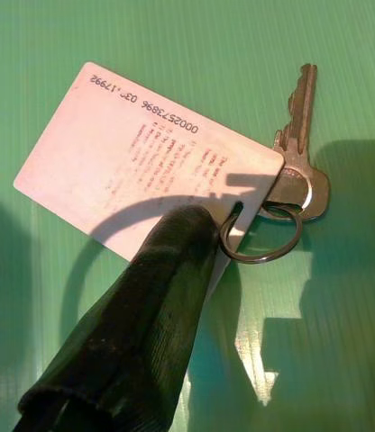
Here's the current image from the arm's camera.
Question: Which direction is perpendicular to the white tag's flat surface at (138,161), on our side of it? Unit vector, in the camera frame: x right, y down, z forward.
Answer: [-0.38, -0.24, -0.89]

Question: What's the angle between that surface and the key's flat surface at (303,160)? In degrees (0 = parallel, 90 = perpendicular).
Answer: 9°

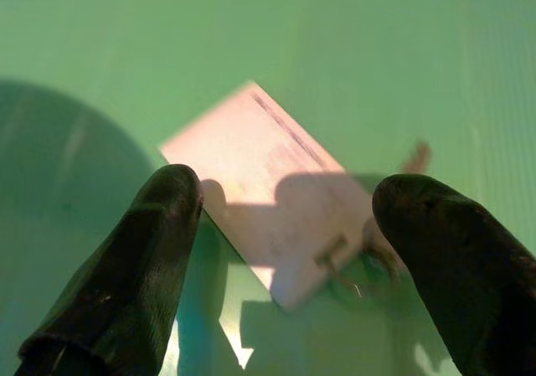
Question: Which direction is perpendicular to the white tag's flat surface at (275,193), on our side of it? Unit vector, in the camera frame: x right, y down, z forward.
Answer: [-0.08, -0.43, -0.90]

